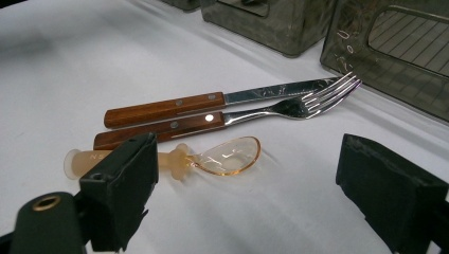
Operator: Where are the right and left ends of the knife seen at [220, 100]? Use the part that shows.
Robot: [337, 81] and [103, 120]
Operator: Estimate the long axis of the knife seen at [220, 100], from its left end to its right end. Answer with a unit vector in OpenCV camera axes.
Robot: (0.98, -0.17, 0.07)
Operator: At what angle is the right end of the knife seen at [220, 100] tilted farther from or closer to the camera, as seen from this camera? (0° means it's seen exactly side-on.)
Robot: farther by 5°
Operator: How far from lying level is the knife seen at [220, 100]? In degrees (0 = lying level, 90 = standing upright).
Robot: 3°
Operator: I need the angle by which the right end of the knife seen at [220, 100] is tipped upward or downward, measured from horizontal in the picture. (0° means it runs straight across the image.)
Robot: up by 9°
